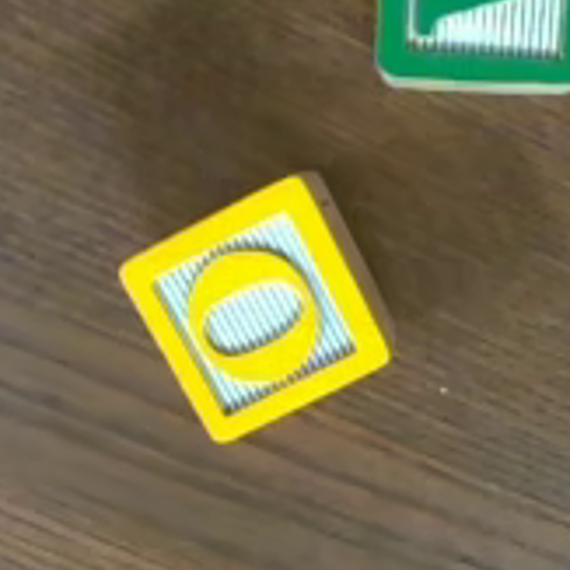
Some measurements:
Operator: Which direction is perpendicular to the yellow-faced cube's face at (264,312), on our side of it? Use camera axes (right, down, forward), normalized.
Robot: [-0.12, 0.12, -0.99]
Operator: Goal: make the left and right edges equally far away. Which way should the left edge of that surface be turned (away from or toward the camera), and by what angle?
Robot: turn it 8° toward the camera
